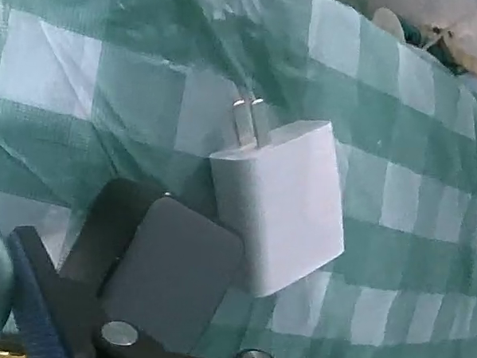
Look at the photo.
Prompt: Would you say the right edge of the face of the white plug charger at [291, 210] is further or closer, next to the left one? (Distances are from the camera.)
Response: Further

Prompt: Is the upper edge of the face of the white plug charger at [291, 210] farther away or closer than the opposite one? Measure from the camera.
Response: Closer

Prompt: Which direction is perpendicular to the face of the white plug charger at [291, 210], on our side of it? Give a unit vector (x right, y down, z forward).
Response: (0.56, 0.09, -0.82)

